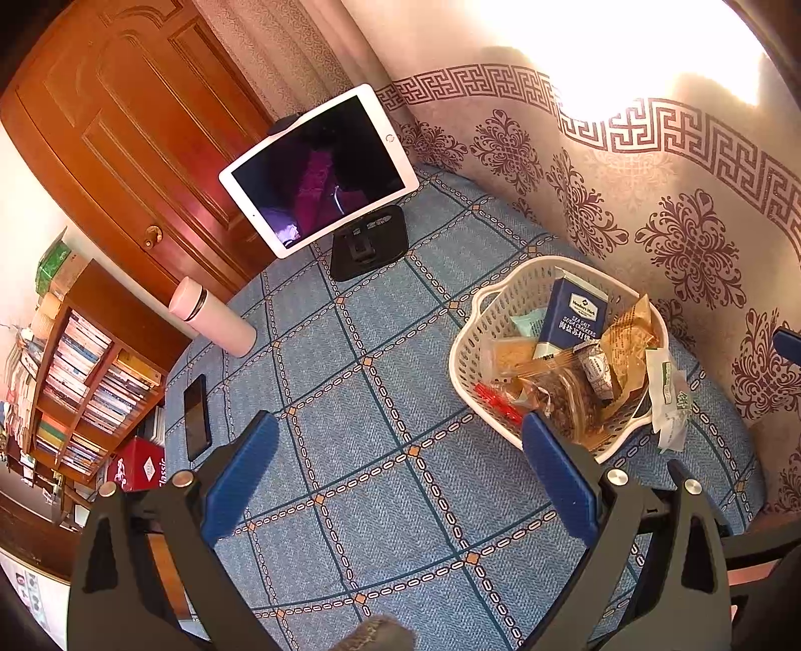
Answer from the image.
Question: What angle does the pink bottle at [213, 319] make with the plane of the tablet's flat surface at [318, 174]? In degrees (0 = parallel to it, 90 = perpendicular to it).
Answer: 11°.

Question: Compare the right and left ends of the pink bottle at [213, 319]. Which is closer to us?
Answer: Left.

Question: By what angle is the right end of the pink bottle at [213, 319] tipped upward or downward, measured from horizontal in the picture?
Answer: 37° down.

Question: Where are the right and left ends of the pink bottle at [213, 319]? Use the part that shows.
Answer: [252, 348] and [175, 289]

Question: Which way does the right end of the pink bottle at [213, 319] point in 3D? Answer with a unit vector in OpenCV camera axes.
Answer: (0.35, 0.51, 0.78)

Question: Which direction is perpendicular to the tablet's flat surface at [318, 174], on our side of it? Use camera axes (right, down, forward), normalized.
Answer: (0.13, 0.67, -0.73)

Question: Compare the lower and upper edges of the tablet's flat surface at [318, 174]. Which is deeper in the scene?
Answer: Lower.

